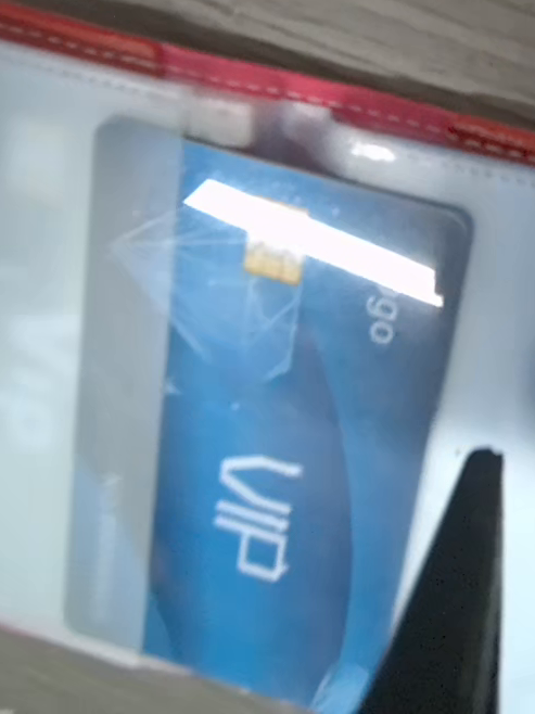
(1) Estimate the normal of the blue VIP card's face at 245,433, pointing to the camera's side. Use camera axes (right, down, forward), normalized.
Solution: [-0.41, 0.49, -0.77]
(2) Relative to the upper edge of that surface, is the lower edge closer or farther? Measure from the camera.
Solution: farther
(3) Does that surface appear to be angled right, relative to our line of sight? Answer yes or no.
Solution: no
